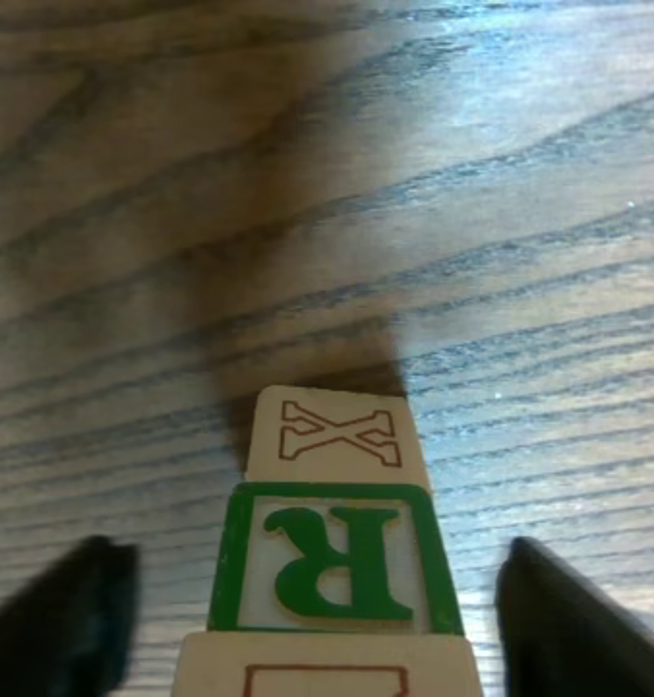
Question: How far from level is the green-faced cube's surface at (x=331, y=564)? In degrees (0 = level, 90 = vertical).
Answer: 88 degrees

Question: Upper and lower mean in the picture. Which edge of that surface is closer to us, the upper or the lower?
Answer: the lower edge

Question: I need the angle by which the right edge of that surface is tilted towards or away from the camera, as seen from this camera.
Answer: away from the camera by 3 degrees

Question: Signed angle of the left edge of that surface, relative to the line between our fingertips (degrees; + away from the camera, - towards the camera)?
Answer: 0

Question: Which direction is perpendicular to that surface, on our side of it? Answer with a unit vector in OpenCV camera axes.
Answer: [0.03, -0.90, -0.43]

